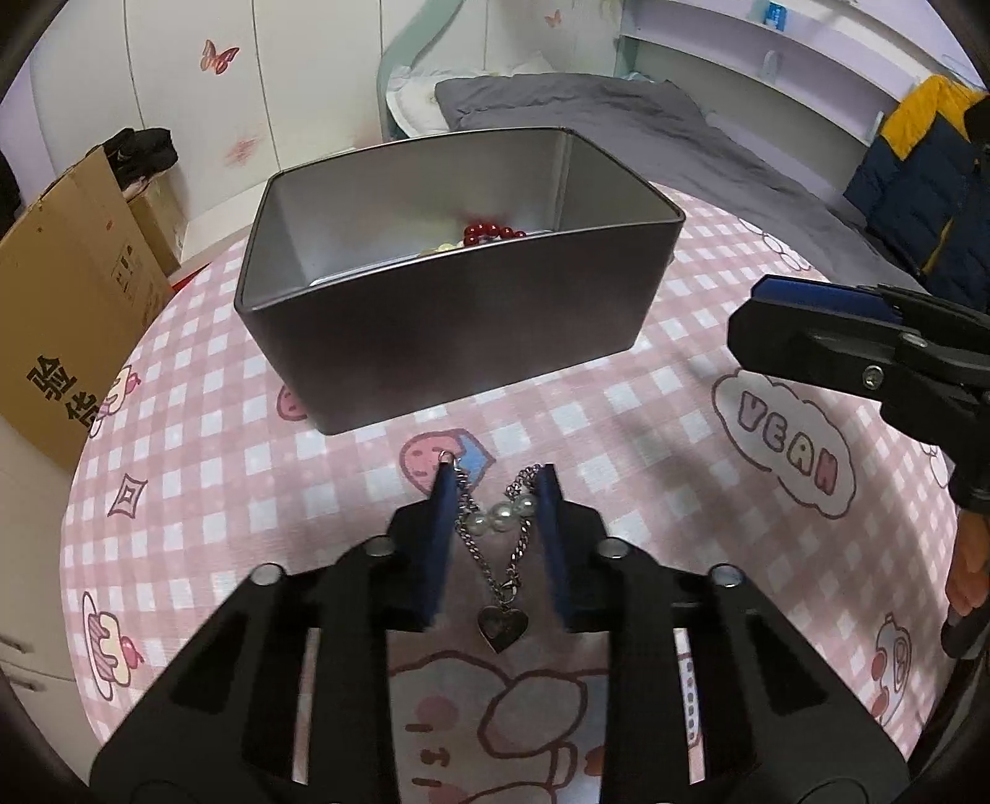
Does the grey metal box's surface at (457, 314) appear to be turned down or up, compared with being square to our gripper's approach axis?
down

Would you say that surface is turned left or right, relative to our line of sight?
right

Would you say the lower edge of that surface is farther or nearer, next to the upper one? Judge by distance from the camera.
farther

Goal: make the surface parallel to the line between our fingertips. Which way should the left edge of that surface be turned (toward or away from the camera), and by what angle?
turn it 20 degrees away from the camera

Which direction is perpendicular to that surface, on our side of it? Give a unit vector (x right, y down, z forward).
[0.34, 0.81, -0.48]

